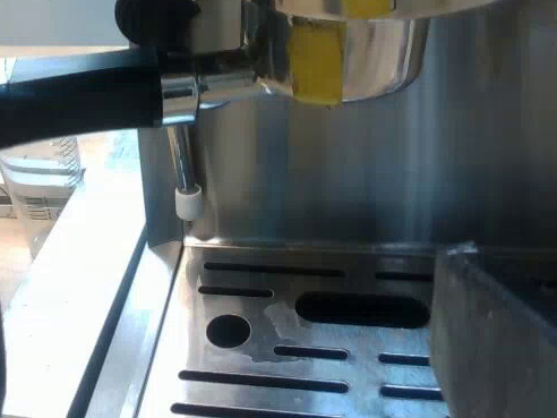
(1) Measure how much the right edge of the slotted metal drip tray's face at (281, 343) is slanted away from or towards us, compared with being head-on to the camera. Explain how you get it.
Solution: Normal (right, down, forward): [-0.03, -0.79, -0.61]
Result: Towards by 1°
